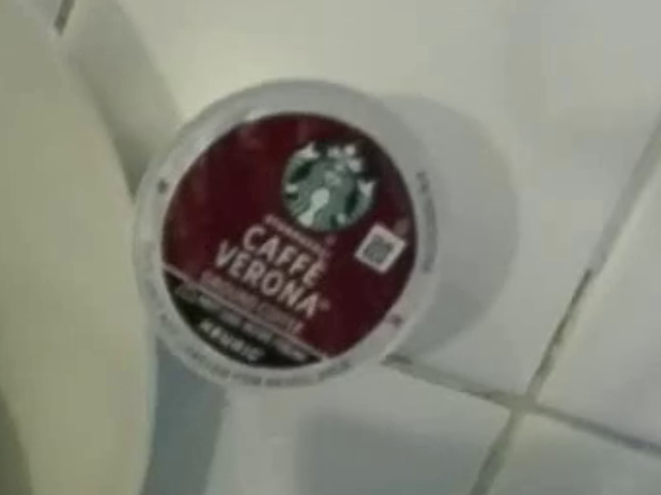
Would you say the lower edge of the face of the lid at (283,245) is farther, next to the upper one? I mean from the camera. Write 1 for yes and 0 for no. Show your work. Normal (right, down, forward): (0.14, 0.27, -0.95)
Result: 1
